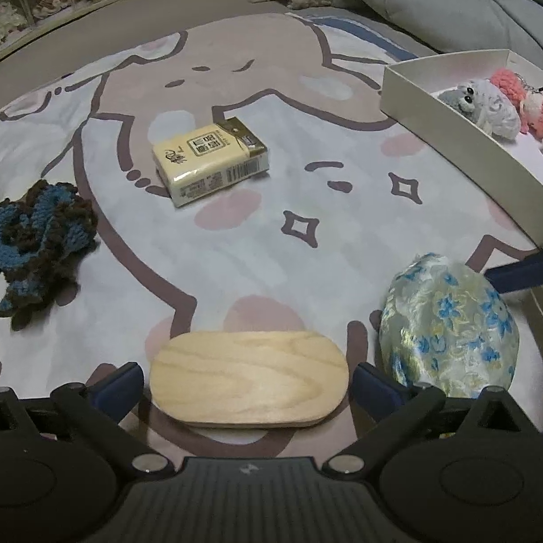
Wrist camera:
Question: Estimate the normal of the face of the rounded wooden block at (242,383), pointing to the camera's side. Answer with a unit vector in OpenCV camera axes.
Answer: x=-0.05, y=-0.53, z=-0.85

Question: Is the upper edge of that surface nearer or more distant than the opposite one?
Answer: More distant

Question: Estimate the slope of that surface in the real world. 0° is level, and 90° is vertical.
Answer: 4°

